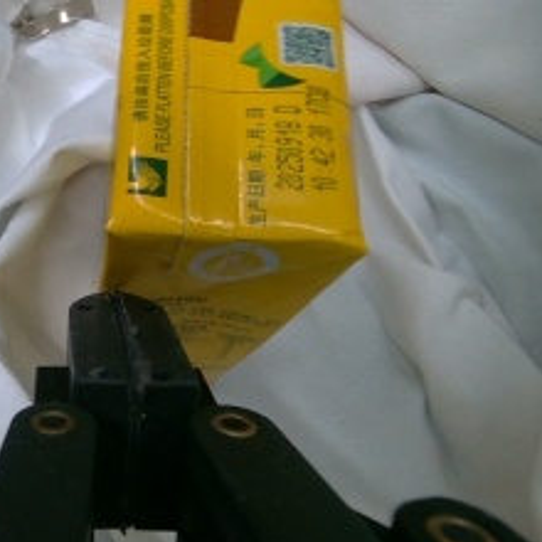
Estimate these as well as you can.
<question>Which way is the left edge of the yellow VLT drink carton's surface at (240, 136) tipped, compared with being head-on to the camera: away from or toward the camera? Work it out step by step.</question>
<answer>Normal (right, down, forward): x=0.30, y=-0.38, z=-0.88
Result: toward</answer>
